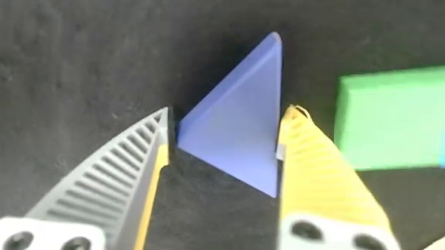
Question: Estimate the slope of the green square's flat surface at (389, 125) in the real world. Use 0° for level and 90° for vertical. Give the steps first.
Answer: Normal (right, down, forward): x=0.05, y=0.68, z=-0.73
Up: x=0.06, y=0.67, z=-0.74
Result: 1°

